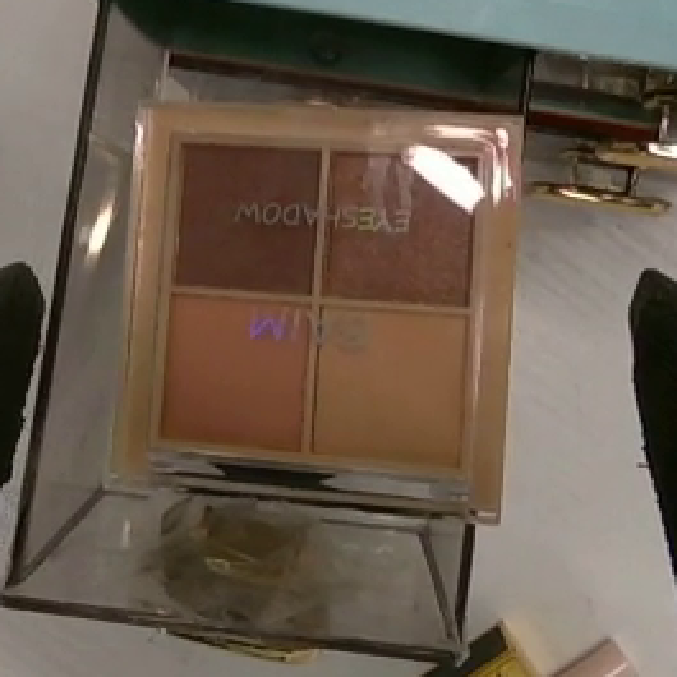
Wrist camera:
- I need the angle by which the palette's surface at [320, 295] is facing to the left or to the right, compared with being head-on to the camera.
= 10 degrees left.
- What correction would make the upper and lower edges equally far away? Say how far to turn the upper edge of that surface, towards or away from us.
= Turn it 5 degrees away from us.
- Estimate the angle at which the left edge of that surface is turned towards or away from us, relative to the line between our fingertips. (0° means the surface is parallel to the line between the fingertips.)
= 7 degrees away.
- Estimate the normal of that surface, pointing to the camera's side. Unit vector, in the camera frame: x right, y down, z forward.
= x=-0.16, y=0.12, z=-0.98
